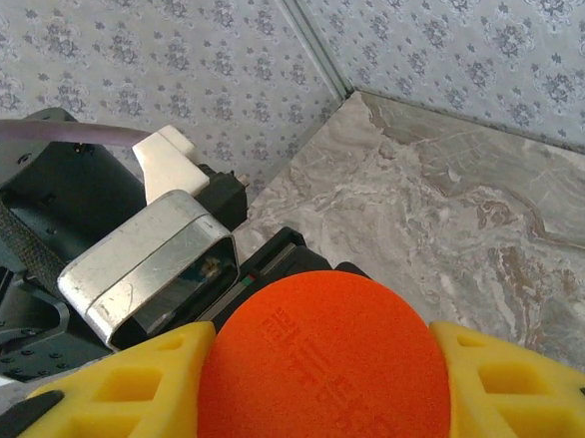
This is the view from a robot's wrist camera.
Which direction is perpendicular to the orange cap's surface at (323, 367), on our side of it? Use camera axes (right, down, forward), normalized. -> x=-0.07, y=-0.49, z=-0.87
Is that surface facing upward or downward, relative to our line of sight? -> upward
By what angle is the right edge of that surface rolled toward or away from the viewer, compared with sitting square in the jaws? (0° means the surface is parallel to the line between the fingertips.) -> 1° toward the viewer
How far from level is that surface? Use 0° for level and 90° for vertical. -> 28°
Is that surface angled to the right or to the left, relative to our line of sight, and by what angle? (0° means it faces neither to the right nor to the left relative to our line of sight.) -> 0°
